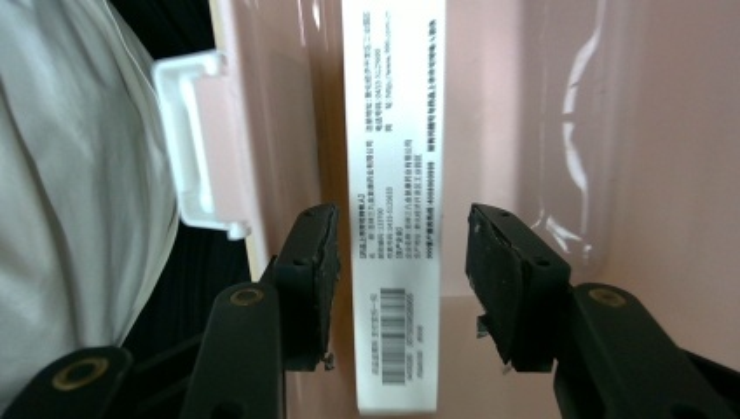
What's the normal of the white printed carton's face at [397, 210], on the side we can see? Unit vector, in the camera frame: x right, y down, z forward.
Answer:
x=-0.04, y=0.24, z=-0.97
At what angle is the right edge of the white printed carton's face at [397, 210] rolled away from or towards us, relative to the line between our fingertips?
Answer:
towards us by 3°
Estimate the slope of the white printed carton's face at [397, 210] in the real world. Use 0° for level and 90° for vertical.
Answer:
1°
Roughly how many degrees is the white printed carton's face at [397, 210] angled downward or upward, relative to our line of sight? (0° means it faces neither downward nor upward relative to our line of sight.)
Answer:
downward by 14°
